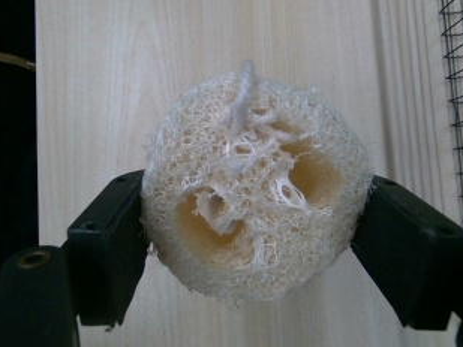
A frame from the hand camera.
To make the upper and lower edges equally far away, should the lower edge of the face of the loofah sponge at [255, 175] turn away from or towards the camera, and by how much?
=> Turn it 2 degrees towards the camera.
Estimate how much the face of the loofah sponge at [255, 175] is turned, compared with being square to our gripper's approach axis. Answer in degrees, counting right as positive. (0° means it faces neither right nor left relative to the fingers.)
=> 1
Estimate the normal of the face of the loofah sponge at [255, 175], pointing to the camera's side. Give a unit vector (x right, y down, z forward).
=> [0.07, 0.03, -1.00]
